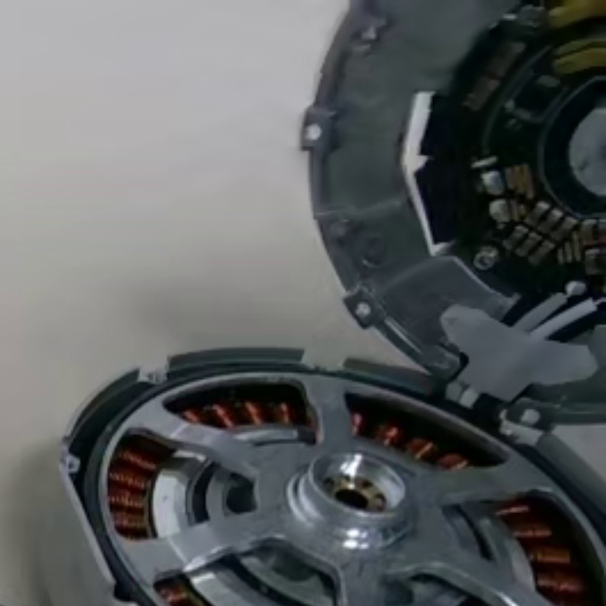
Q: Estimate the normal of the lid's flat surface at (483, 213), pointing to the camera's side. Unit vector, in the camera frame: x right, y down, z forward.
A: [-0.24, 0.15, -0.96]
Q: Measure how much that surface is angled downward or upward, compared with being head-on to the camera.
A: Downward by 5 deg
